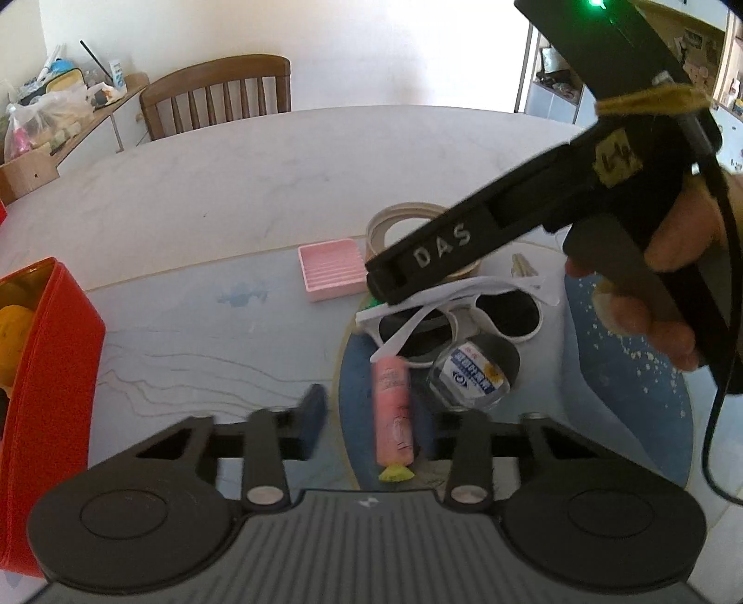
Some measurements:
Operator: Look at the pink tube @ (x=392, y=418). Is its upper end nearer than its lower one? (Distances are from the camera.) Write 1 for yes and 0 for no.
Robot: 0
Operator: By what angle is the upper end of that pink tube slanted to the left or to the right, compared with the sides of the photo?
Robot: 3° to the left.
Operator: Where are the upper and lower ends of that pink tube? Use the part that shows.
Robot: (x=389, y=355) and (x=395, y=480)
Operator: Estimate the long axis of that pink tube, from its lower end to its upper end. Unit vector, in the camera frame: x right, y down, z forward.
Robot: [-0.02, -0.76, 0.65]
